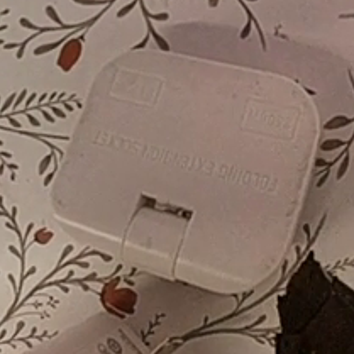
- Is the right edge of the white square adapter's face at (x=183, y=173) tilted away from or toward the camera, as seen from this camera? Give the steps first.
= Normal (right, down, forward): [-0.21, -0.18, -0.96]
Result: toward the camera
